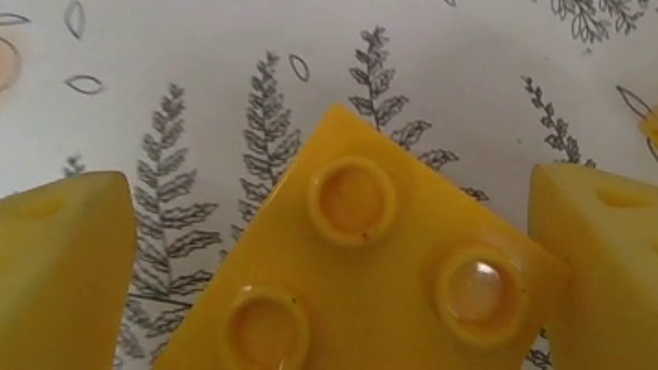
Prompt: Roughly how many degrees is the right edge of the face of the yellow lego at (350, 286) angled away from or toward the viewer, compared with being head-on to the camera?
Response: toward the viewer by 6°

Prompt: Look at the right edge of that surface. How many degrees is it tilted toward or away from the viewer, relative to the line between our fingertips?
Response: toward the viewer by 8°

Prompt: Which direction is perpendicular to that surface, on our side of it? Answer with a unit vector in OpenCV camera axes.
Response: (-0.13, -0.01, -0.99)

